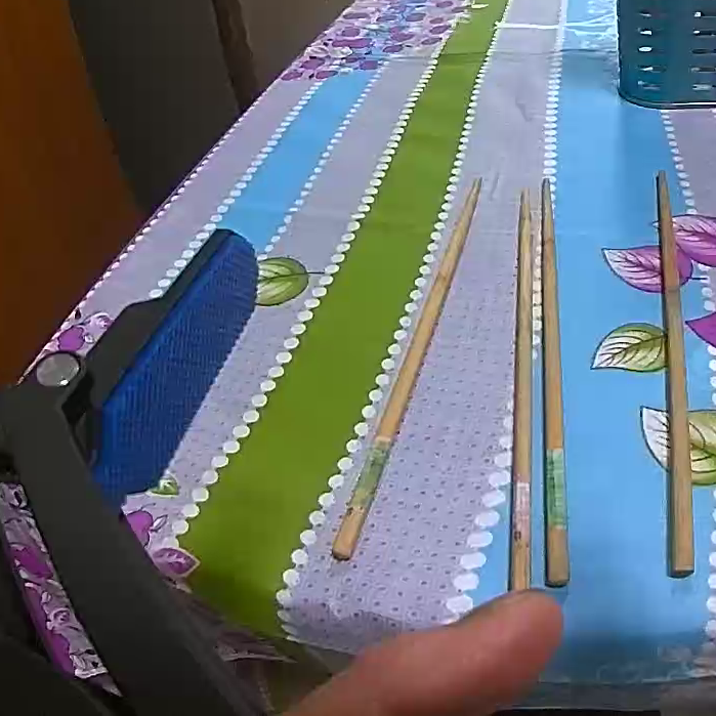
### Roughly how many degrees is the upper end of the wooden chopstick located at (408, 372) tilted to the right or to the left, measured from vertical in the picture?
Right by 20 degrees

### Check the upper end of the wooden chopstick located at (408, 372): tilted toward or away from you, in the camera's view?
Away

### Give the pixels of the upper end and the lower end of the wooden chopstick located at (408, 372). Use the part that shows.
(479, 179) and (338, 560)

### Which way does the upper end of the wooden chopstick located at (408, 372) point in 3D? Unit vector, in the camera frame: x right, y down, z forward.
(0.35, -0.76, 0.55)

